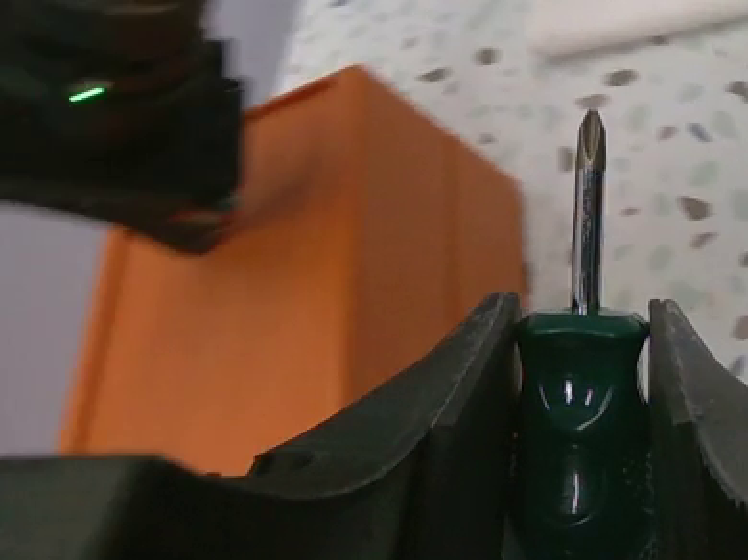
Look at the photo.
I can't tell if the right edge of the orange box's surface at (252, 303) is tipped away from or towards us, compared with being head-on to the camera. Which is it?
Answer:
towards
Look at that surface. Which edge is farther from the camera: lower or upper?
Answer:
upper
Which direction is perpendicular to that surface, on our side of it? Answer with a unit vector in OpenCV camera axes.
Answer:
[-0.65, -0.29, -0.70]
